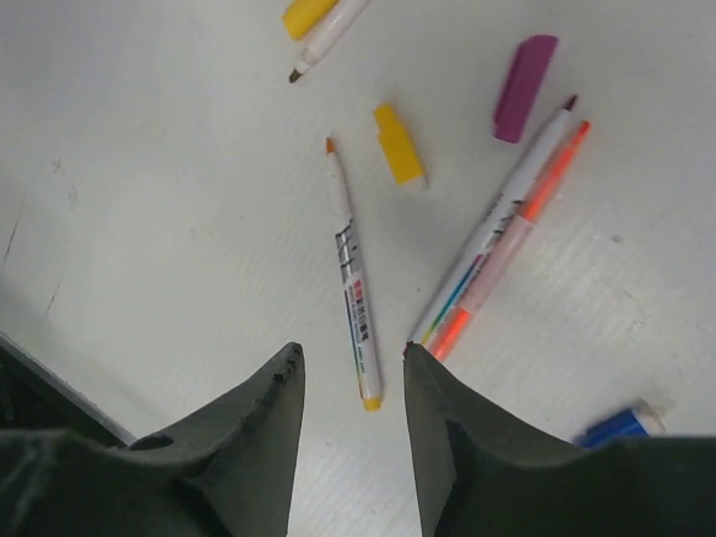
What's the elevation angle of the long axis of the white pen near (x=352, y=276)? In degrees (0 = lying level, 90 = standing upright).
1°
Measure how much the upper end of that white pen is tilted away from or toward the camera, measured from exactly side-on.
7° toward the camera
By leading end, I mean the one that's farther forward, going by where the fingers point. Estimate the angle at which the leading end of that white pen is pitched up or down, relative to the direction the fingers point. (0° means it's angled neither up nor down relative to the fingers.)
49° up
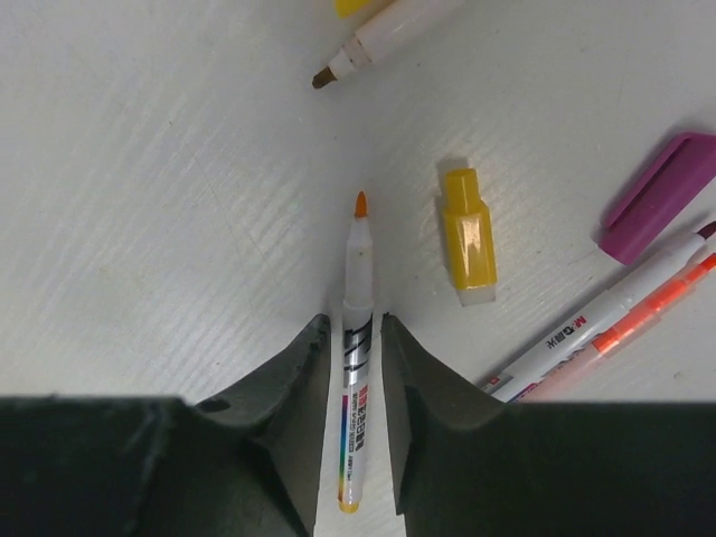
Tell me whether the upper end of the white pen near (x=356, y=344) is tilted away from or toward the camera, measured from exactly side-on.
toward the camera
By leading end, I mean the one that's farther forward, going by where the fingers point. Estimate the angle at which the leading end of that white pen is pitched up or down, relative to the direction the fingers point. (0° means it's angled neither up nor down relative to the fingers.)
62° up
